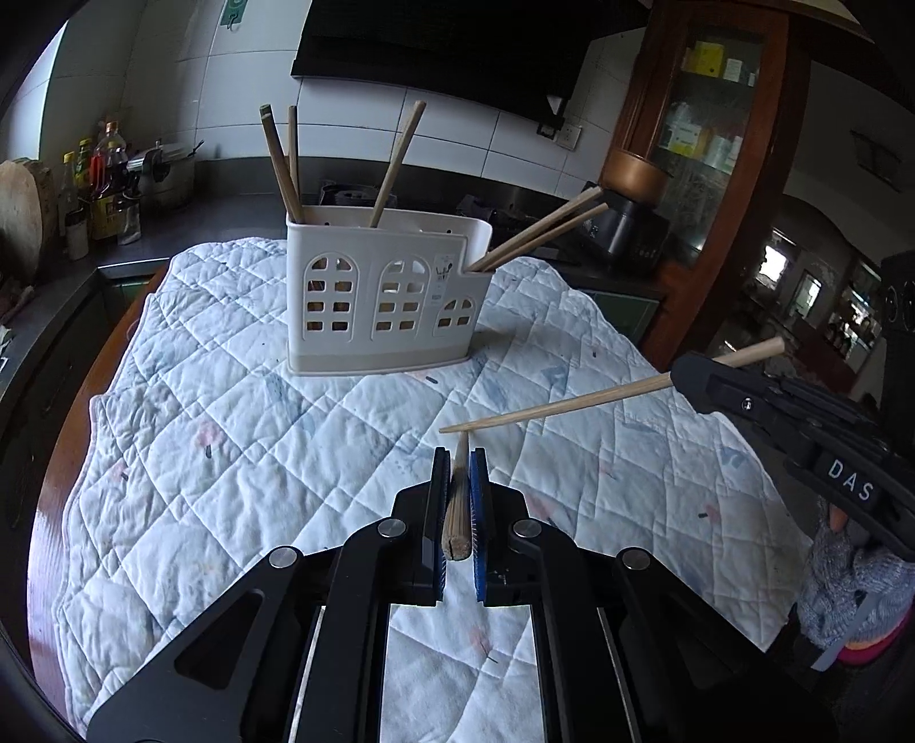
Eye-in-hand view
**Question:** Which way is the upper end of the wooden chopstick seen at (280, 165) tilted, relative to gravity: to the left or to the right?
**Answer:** Left.

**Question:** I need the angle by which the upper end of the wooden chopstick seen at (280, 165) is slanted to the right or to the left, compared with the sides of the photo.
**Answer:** 16° left.

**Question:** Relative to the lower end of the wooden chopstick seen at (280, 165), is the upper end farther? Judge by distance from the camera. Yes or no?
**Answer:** No.

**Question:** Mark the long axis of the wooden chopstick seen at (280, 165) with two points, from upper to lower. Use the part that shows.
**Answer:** (264, 105) and (299, 225)

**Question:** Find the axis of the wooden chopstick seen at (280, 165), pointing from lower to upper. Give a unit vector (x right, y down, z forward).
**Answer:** x=0.06, y=-0.43, z=-0.90

